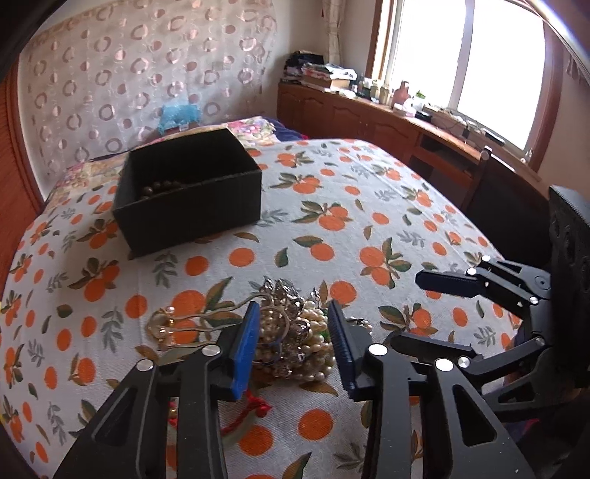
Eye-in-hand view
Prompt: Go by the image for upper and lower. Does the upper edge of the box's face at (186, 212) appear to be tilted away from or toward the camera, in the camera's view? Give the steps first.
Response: Normal (right, down, forward): [0.47, 0.68, -0.57]
Result: toward

